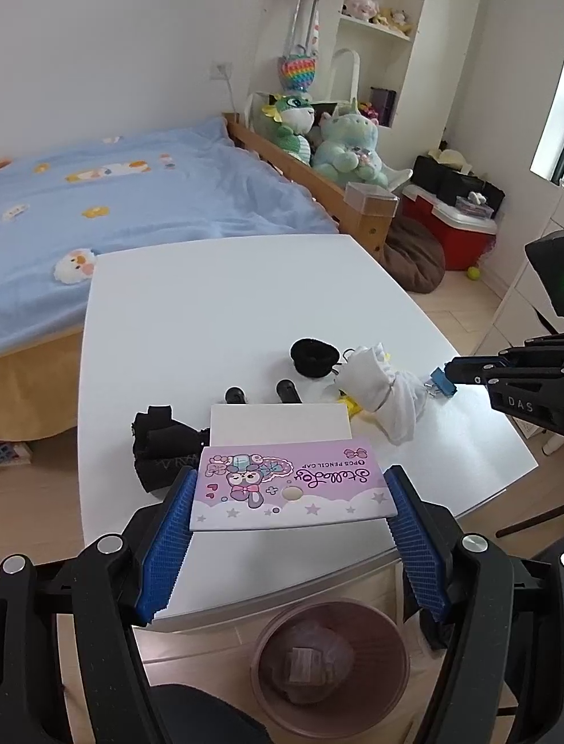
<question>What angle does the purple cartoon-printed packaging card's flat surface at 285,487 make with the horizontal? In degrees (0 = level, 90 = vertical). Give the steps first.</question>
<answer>Normal (right, down, forward): x=0.00, y=-0.87, z=-0.50
Up: x=0.12, y=-0.67, z=-0.73
Result: 19 degrees</answer>
